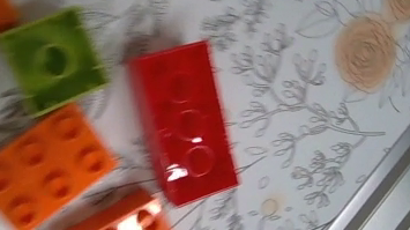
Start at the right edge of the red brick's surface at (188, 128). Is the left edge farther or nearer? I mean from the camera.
Nearer
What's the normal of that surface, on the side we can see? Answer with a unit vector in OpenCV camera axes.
(0.33, 0.08, -0.94)
